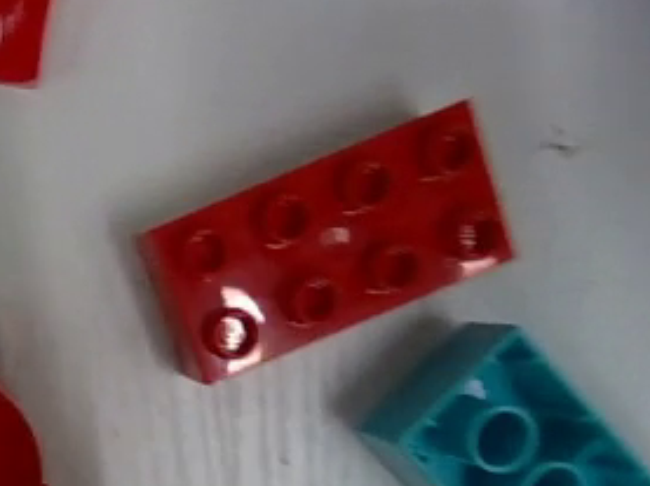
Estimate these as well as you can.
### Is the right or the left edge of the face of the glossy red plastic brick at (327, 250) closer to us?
Left

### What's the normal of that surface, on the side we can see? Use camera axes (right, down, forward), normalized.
x=0.33, y=-0.09, z=-0.94

